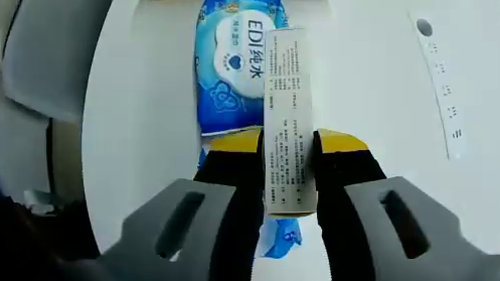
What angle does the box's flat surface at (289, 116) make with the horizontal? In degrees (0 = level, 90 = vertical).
11°
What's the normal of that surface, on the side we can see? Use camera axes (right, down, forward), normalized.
x=-0.24, y=-0.06, z=-0.97
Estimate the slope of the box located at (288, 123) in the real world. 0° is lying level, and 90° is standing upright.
1°
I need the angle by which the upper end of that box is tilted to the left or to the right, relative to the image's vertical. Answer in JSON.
{"direction": "left", "degrees": 1}
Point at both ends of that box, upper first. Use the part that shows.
(285, 28) and (290, 217)
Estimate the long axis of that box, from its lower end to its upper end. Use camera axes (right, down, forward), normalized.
x=0.03, y=-1.00, z=0.05
